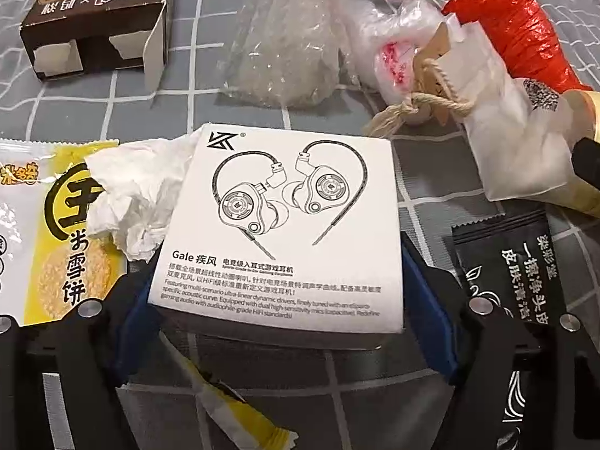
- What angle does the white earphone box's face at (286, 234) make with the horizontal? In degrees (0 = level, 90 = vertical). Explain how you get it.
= Normal (right, down, forward): x=0.05, y=-0.47, z=-0.88
Up: x=0.09, y=-0.40, z=-0.91
Result: 5 degrees
